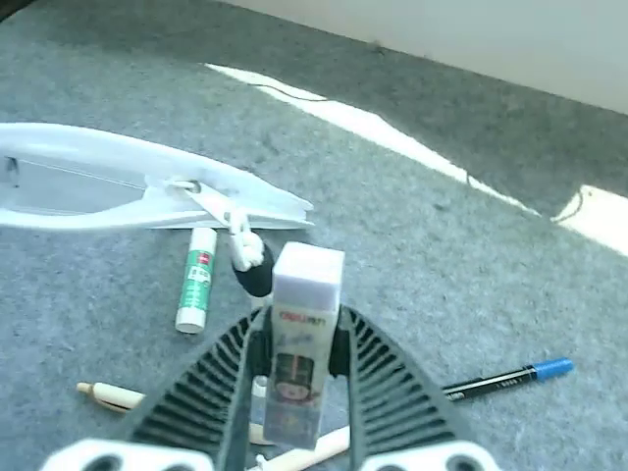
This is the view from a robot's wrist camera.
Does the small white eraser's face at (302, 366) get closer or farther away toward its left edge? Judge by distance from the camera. farther away
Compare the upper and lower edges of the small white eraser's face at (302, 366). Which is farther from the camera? lower
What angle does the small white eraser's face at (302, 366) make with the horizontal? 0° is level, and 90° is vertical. 57 degrees
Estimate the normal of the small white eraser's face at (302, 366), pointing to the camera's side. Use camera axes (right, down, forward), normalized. [-0.16, 0.41, -0.90]
